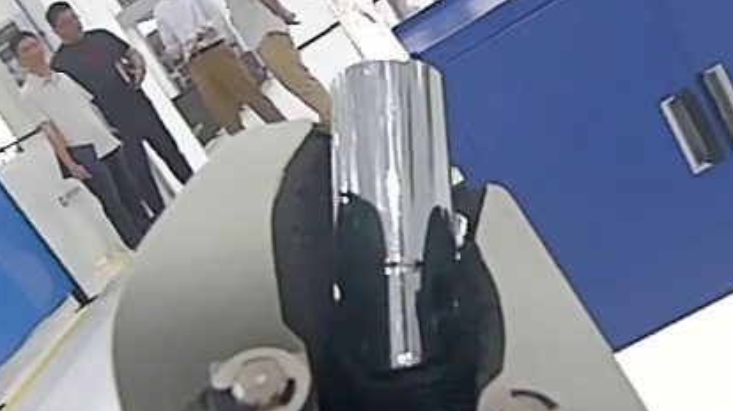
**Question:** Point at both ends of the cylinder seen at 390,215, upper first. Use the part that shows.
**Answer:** 390,59 and 390,370

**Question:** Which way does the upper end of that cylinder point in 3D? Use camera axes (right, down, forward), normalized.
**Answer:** (0.01, -0.94, 0.33)

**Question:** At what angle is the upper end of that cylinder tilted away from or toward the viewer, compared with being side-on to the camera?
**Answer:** Away from the viewer by 20°

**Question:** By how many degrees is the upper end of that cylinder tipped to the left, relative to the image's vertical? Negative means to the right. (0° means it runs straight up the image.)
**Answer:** 0

